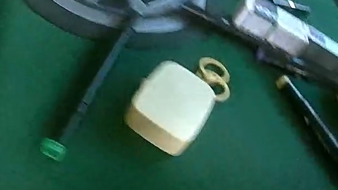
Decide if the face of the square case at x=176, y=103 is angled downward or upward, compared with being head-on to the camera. up
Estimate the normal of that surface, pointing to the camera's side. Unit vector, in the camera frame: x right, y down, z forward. x=0.40, y=-0.61, z=-0.68
